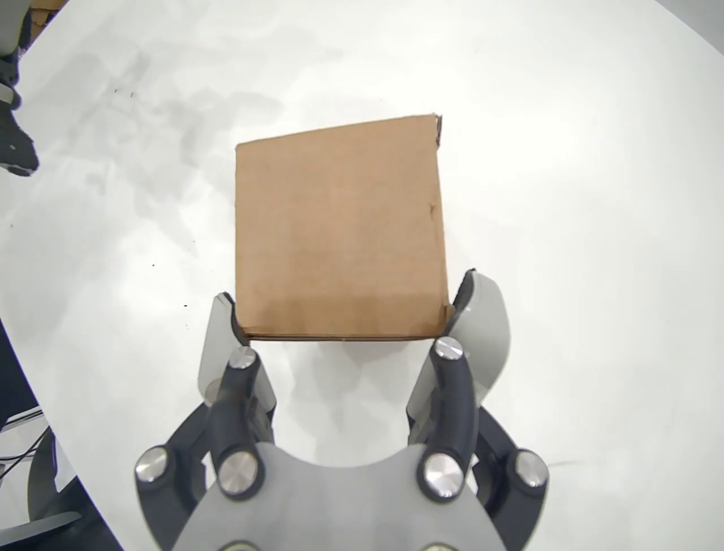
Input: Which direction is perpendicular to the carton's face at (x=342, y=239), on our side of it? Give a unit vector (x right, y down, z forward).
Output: x=-0.11, y=-0.09, z=-0.99
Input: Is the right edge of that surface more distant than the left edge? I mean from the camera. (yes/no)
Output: No.
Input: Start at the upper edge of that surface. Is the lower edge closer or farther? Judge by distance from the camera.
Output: Closer.
